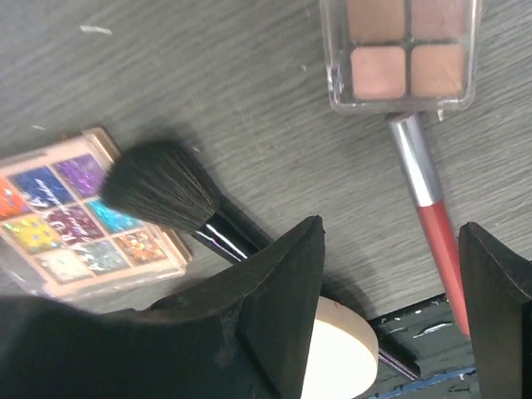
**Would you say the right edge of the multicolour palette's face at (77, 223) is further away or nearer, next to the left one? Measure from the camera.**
Nearer.

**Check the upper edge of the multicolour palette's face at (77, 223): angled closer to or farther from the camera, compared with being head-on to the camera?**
Closer.

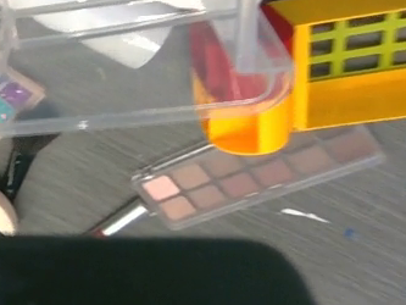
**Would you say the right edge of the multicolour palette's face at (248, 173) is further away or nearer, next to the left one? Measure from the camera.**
Further away.

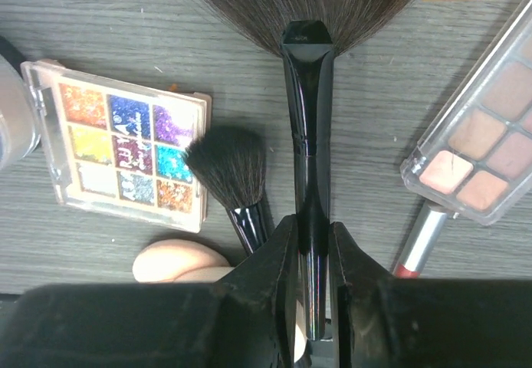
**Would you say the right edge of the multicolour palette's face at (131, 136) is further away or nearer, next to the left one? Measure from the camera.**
Nearer.

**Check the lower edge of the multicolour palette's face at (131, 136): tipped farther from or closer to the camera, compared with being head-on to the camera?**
Farther.

